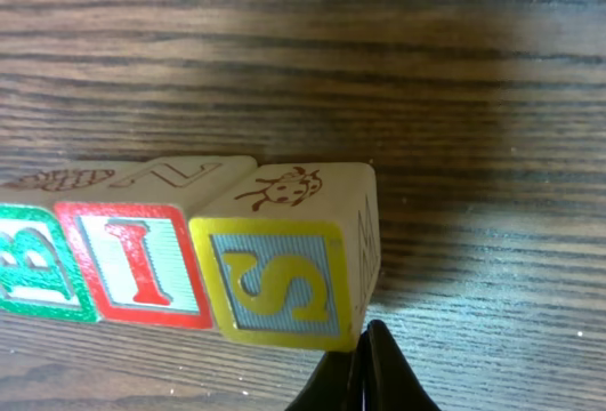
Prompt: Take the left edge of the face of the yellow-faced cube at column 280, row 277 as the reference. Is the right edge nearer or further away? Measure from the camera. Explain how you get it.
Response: Normal (right, down, forward): x=-0.28, y=0.38, z=-0.88
Result: Nearer.

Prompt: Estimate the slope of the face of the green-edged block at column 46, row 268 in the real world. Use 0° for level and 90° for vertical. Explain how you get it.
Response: Normal (right, down, forward): x=-0.31, y=0.38, z=-0.87
Up: x=-0.34, y=0.41, z=-0.85
Result: 2°.

